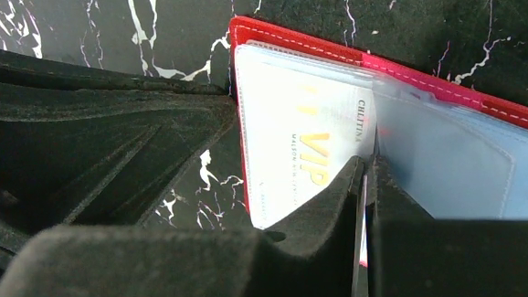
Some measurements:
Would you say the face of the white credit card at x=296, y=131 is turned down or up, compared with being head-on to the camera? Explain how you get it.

Normal (right, down, forward): (-0.60, 0.49, -0.63)
Result: down

